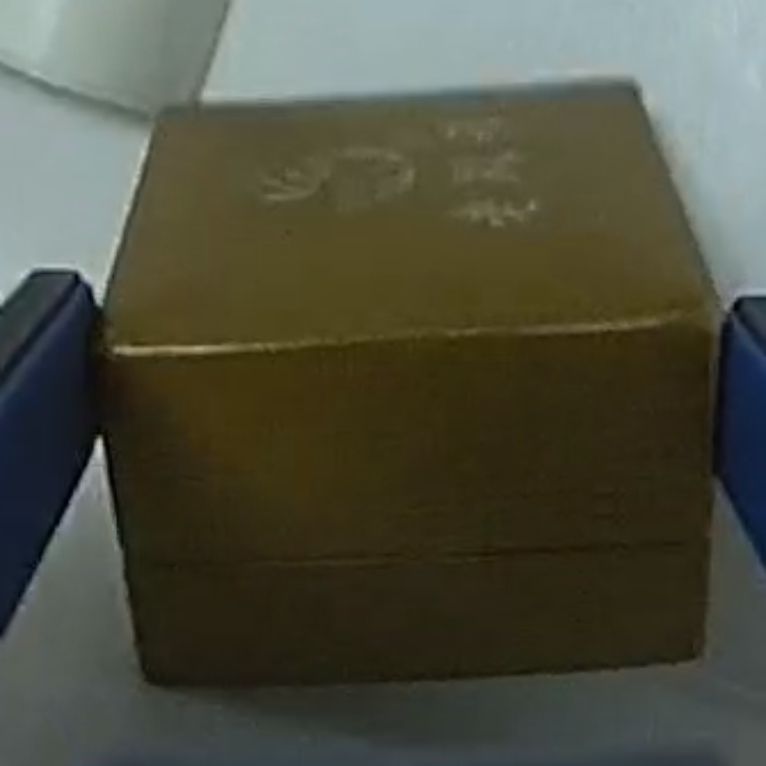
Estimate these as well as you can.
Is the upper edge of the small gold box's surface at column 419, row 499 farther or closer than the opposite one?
closer
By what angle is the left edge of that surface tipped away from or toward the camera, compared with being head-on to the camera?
0 degrees
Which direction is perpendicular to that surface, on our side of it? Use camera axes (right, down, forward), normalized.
x=-0.02, y=0.50, z=-0.86
